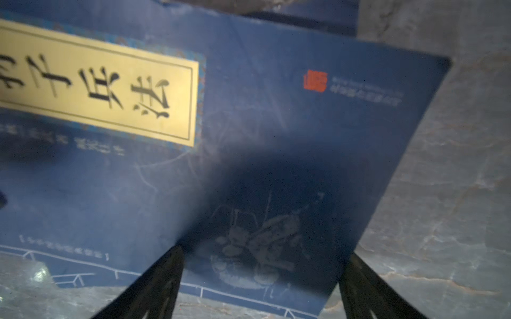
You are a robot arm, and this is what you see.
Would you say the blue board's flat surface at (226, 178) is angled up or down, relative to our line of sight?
Down
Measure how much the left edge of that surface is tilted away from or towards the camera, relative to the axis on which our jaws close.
6 degrees away from the camera
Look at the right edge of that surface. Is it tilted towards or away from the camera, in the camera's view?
Towards the camera
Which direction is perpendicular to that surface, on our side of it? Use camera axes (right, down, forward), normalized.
(-0.10, 0.39, -0.92)
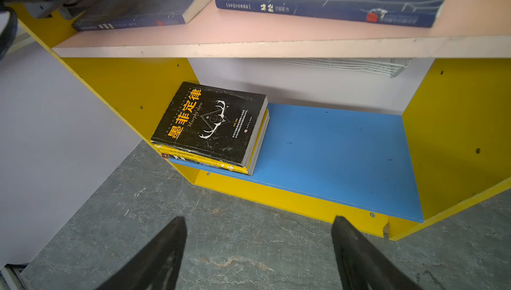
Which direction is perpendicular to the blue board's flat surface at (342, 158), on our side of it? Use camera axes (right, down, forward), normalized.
(-0.19, -0.54, -0.82)
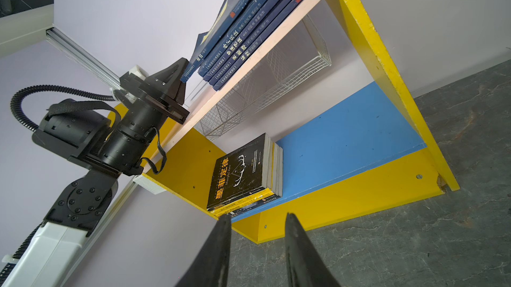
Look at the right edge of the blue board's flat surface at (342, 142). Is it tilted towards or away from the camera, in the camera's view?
Towards the camera
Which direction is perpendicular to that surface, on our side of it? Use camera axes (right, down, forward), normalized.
(-0.70, -0.57, -0.43)
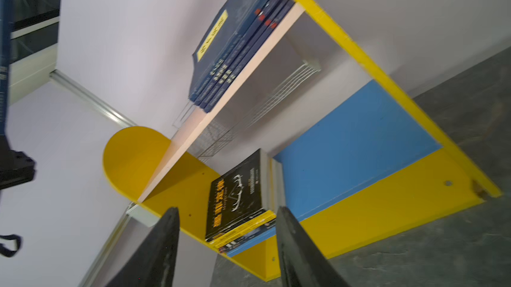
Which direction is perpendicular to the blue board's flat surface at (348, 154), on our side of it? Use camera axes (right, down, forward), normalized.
(-0.75, -0.52, -0.40)
